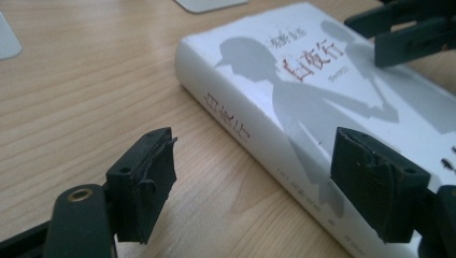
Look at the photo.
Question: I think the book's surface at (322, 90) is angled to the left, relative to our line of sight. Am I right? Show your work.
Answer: Normal (right, down, forward): x=0.21, y=-0.56, z=-0.80
Result: no

